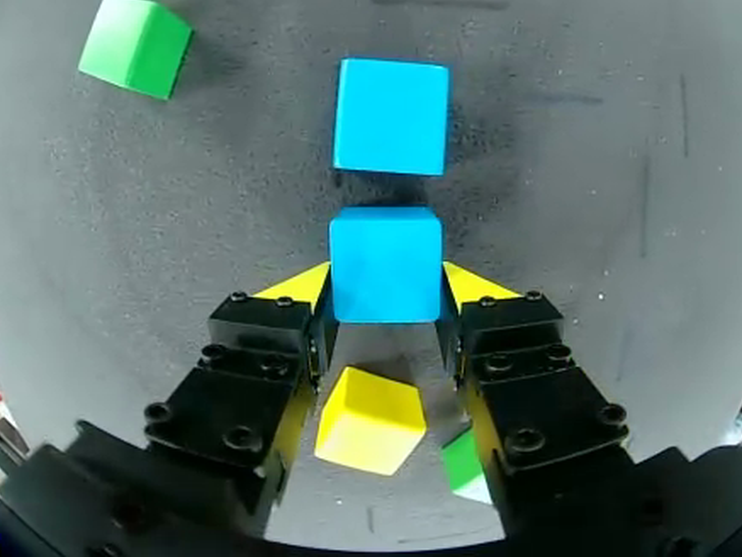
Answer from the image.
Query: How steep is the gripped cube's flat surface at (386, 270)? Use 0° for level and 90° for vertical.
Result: 1 degree
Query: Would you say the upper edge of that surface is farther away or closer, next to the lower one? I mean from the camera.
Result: closer
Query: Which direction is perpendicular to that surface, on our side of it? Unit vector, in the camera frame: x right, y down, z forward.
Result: [-0.01, 0.32, -0.95]
